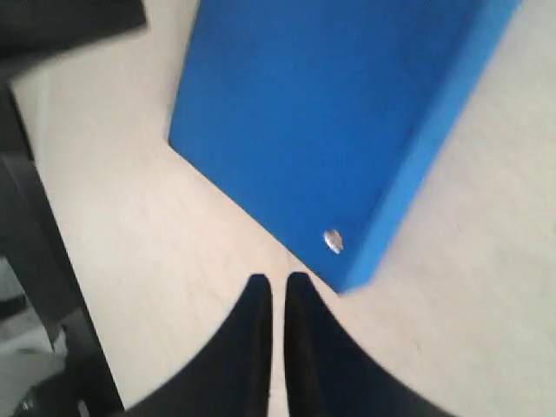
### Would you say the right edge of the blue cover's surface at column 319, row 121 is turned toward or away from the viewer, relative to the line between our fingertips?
toward the viewer

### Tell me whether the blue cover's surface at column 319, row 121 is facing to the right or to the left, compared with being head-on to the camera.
to the left

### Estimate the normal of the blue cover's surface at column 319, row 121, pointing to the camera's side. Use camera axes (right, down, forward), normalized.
x=-0.71, y=0.05, z=-0.70

